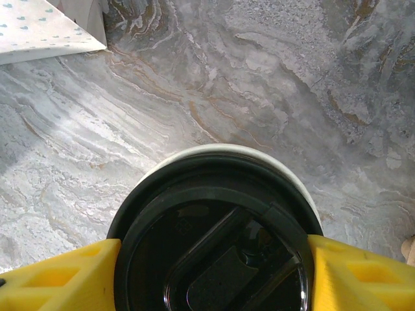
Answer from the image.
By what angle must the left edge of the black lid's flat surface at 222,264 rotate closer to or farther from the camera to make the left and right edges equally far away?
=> turn it 3° closer to the camera
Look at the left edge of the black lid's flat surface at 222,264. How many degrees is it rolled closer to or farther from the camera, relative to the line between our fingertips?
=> 6° farther
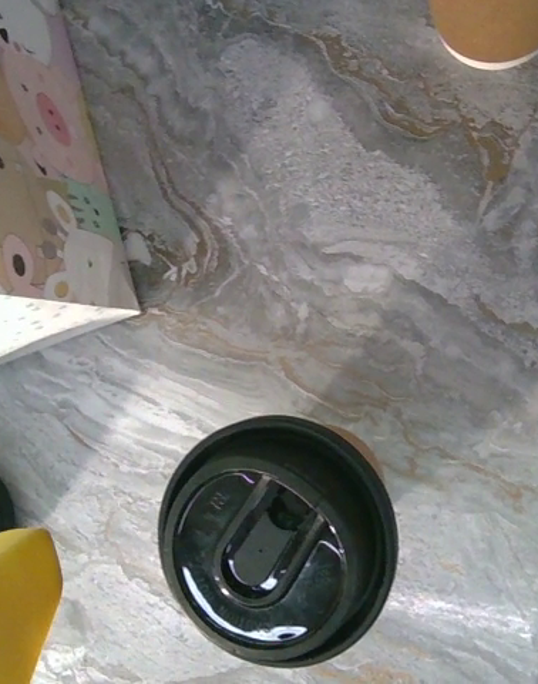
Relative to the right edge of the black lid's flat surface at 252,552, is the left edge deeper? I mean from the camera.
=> yes
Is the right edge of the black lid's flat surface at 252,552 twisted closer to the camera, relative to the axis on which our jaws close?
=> yes
